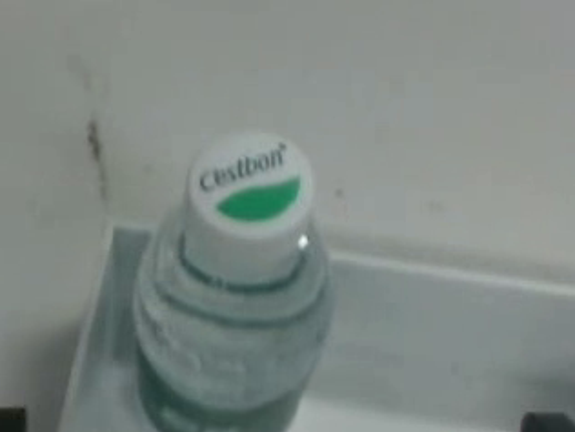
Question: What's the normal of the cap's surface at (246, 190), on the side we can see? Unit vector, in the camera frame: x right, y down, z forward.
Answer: x=0.06, y=-0.33, z=-0.94

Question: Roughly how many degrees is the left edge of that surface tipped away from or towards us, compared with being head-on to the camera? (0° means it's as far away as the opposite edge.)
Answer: towards by 2 degrees

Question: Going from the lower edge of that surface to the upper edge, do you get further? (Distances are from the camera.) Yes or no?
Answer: yes

